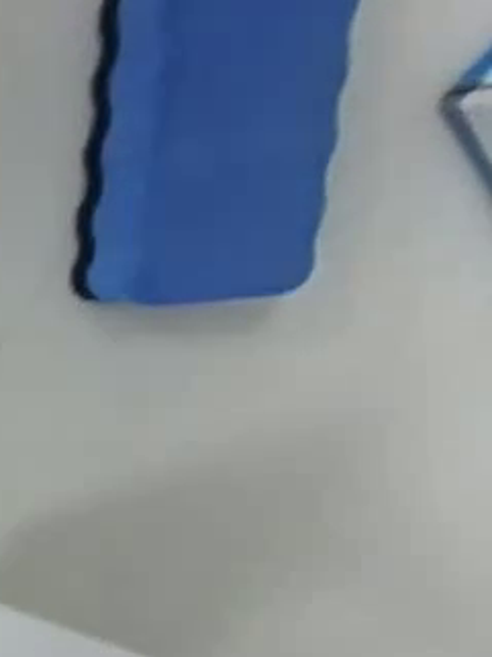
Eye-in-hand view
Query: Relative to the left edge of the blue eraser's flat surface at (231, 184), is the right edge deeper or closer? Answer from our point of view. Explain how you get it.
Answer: Normal (right, down, forward): [0.63, 0.09, -0.77]
Result: deeper
